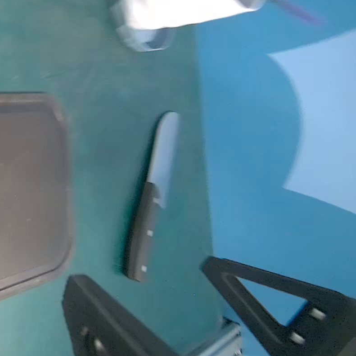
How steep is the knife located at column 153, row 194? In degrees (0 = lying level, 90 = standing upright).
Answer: 4 deg
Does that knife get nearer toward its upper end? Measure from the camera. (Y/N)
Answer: N
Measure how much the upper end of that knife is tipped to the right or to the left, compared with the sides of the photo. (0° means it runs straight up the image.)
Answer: to the right by 15 deg
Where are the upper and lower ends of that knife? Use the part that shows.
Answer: column 174, row 112 and column 131, row 278
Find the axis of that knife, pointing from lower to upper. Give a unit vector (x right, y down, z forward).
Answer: (0.21, -0.85, 0.49)
